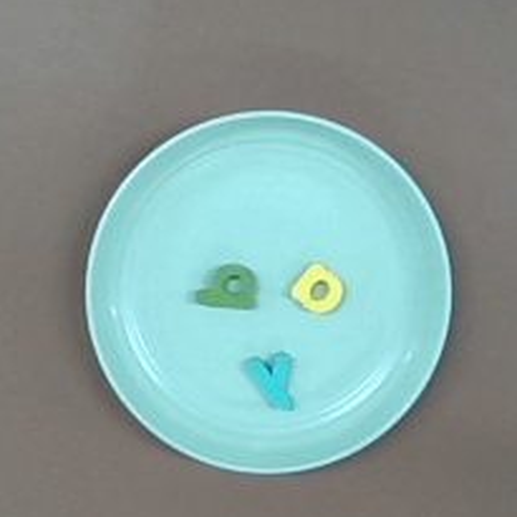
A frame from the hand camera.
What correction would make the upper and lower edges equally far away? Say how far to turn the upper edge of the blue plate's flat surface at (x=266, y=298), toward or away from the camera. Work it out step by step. Normal (right, down, forward): x=-0.01, y=0.10, z=-0.99
Result: Turn it 8° away from the camera
